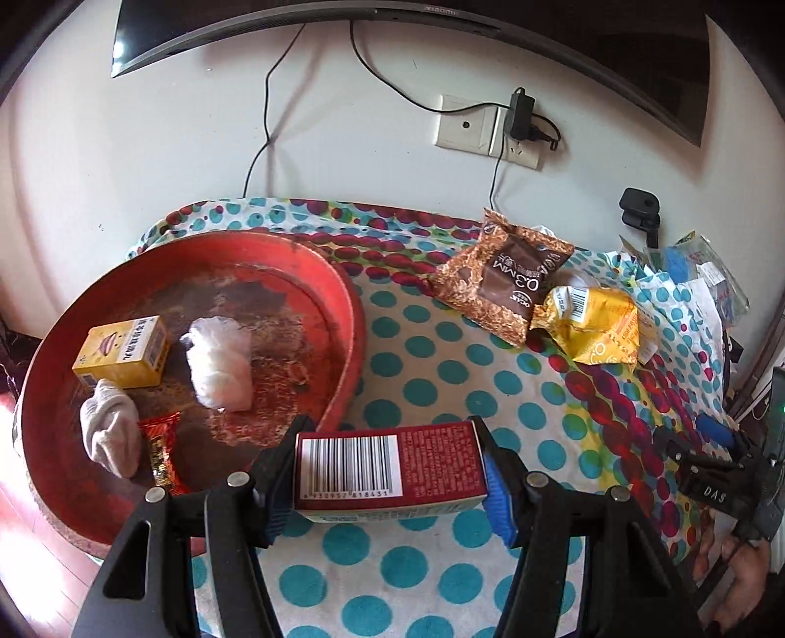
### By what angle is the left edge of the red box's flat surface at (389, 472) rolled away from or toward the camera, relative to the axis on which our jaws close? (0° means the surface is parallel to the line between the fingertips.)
away from the camera by 1°

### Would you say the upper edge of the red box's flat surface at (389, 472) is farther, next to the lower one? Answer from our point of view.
yes

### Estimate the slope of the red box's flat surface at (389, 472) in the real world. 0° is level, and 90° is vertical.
7°

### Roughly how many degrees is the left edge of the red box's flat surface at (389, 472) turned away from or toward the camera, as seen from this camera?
0°

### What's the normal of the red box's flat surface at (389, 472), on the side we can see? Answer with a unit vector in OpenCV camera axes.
x=0.01, y=-0.69, z=-0.72

